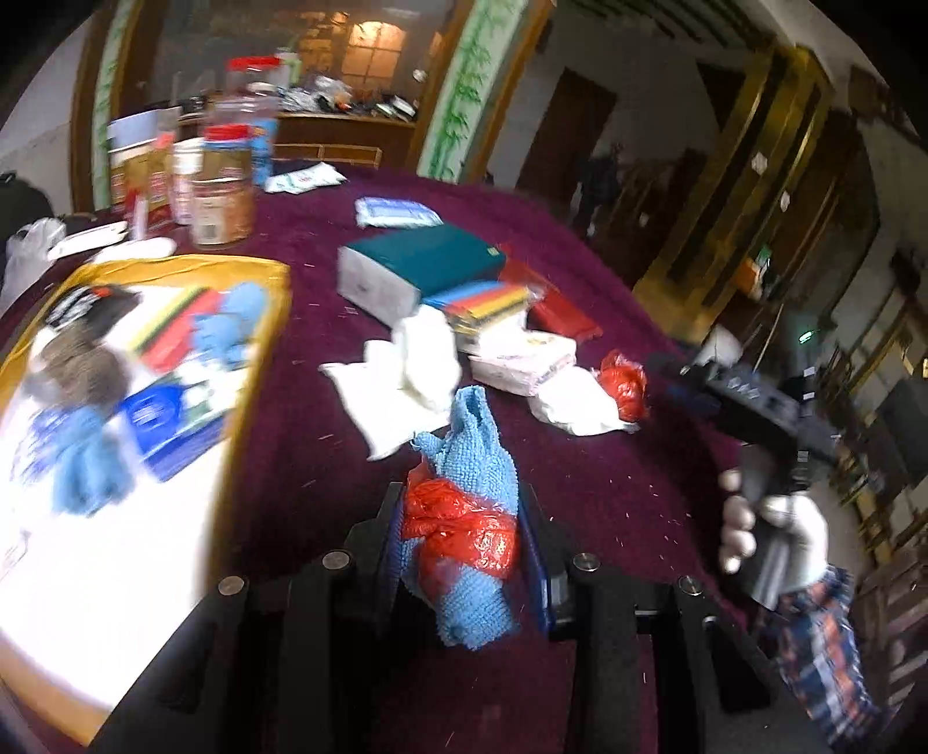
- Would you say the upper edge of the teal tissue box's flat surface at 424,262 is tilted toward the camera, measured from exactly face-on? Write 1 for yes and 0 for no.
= 0
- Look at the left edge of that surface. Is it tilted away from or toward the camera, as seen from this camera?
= Toward.
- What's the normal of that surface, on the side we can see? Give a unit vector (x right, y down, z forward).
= x=0.32, y=-0.67, z=-0.67
